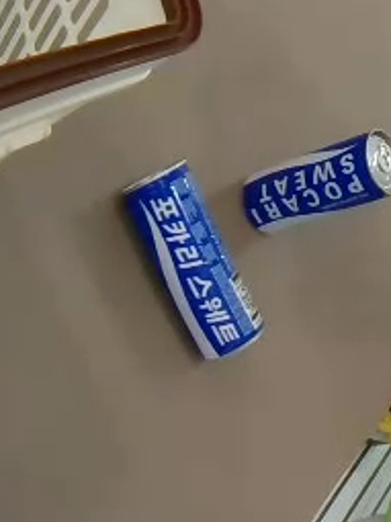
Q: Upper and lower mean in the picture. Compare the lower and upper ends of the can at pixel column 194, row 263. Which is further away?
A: lower
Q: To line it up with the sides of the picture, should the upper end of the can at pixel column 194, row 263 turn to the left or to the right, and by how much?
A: turn it 26° right
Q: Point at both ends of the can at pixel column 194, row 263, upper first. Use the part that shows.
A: column 154, row 174 and column 239, row 350
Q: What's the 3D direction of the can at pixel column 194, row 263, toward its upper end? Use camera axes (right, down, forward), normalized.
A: [-0.44, -0.88, -0.15]
